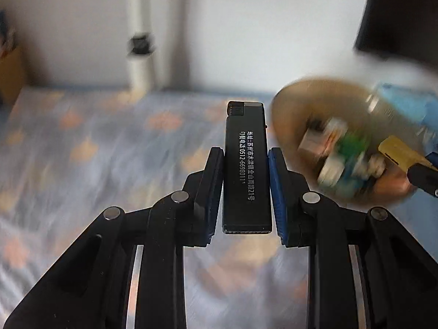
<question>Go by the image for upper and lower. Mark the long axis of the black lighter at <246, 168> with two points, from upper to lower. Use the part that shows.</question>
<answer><245, 101> and <247, 234></answer>
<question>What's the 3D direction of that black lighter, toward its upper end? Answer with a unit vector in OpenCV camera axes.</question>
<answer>[0.06, -0.89, 0.44]</answer>
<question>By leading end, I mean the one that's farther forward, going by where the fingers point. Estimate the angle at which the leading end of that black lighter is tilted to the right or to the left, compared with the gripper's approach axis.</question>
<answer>0°.</answer>
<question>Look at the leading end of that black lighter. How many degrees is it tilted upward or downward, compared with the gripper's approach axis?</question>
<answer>31° up.</answer>
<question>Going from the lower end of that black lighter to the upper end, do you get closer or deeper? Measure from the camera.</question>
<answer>Deeper.</answer>
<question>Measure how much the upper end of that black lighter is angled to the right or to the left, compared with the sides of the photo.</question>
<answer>1° left.</answer>
